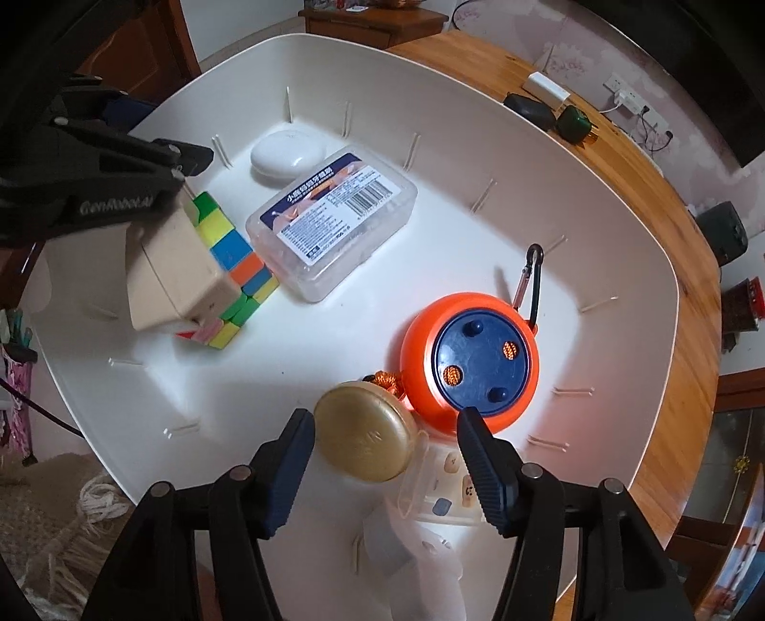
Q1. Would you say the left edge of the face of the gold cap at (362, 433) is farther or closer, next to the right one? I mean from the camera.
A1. Farther.

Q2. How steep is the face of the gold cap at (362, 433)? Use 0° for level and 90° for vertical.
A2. 24°.

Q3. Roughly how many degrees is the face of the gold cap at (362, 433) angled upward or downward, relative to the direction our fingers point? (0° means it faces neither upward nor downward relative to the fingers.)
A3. 14° up.

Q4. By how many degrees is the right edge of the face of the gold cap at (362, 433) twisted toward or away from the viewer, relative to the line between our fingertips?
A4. 14° toward.

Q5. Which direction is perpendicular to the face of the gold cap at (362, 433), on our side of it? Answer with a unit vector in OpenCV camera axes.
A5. x=-0.26, y=-0.07, z=-0.96

